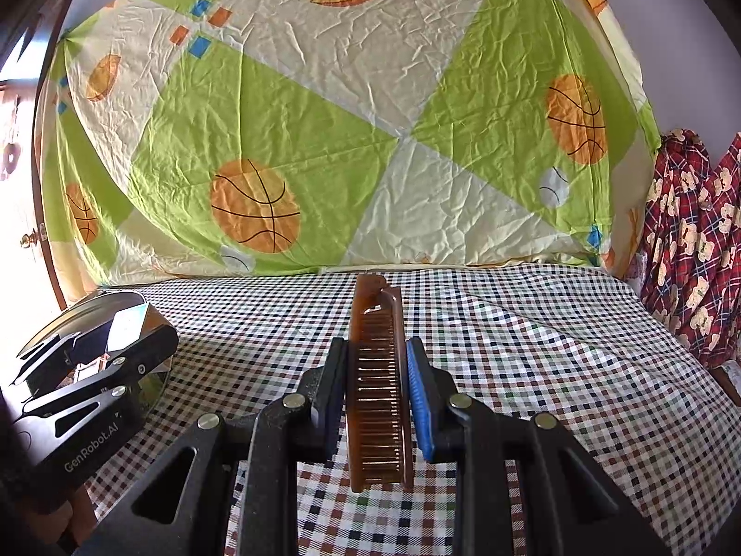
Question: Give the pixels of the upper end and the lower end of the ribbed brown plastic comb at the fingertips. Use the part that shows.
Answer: (374, 274) and (379, 491)

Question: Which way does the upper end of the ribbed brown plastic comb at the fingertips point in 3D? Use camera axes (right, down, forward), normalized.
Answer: [-0.01, -0.79, 0.62]

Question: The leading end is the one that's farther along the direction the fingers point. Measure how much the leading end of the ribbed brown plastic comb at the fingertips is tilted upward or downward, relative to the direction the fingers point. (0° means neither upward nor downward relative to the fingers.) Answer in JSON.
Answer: {"direction": "up", "degrees": 36}

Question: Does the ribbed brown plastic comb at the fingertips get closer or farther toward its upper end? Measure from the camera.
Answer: farther

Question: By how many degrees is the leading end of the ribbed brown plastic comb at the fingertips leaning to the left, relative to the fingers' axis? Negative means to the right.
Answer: 1

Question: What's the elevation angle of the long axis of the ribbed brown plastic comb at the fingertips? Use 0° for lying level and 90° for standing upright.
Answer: 28 degrees

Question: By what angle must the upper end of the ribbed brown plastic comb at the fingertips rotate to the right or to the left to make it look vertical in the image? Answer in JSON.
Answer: {"turn": "right", "degrees": 1}

